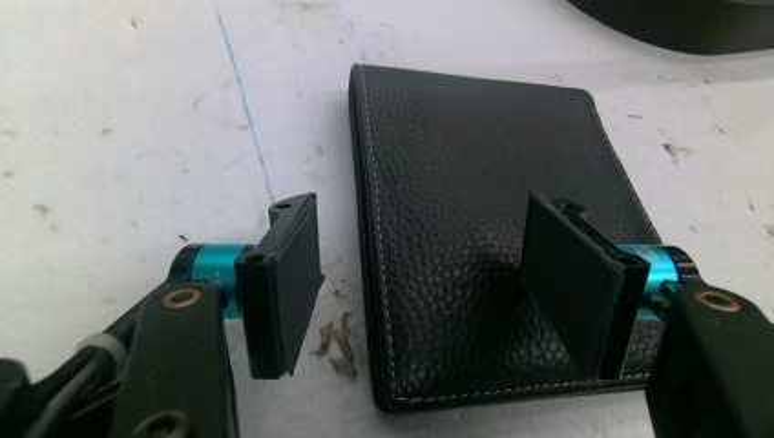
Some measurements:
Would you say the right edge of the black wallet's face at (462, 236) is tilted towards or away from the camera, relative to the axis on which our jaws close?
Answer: away
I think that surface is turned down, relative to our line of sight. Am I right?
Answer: nope
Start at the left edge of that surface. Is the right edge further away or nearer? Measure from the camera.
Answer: further away
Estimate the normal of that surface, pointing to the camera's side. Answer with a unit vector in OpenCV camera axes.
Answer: (0.18, -0.52, -0.84)
